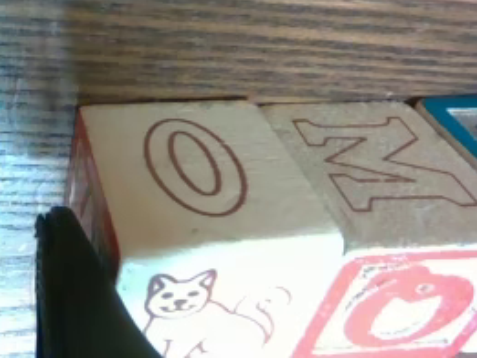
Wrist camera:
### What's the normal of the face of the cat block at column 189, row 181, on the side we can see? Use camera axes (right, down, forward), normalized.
(0.22, -0.70, -0.68)

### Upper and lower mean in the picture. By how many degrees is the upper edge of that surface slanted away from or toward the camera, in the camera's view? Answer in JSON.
{"direction": "away", "degrees": 45}

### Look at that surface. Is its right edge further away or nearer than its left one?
further away

